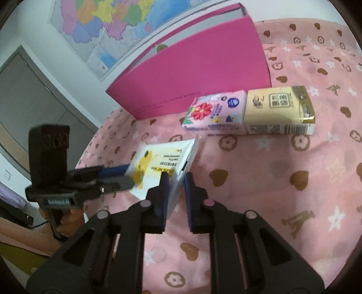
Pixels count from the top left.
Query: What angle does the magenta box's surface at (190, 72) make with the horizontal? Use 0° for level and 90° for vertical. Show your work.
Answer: Normal (right, down, forward): [-0.34, 0.86, -0.38]
Up: [-0.52, -0.55, -0.66]
Result: 88°
